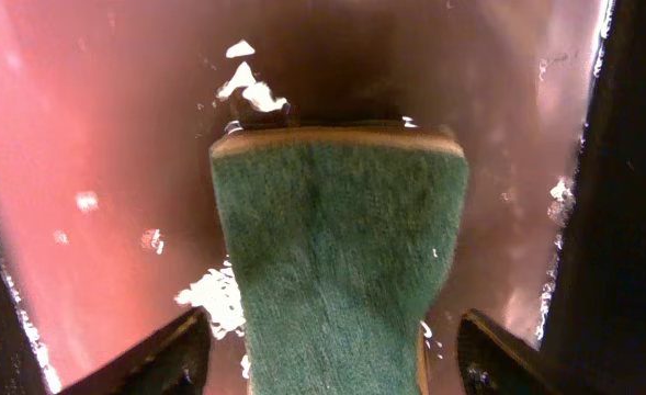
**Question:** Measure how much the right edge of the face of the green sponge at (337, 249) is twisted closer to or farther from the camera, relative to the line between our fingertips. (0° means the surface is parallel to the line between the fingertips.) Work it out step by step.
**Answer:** Normal (right, down, forward): [-0.03, 0.26, -0.96]
Line between the fingertips: [1.00, 0.01, -0.03]
Result: 0 degrees

